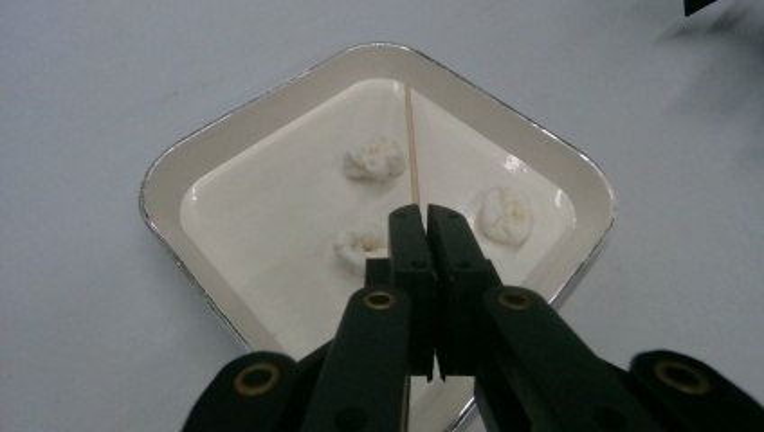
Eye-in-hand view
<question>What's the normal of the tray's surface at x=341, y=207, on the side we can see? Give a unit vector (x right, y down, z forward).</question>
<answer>(0.03, -0.53, -0.85)</answer>
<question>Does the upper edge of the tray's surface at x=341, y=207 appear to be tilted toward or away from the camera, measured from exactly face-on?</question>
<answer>Away</answer>
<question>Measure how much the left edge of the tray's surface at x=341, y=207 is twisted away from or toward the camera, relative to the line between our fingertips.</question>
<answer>2° toward</answer>
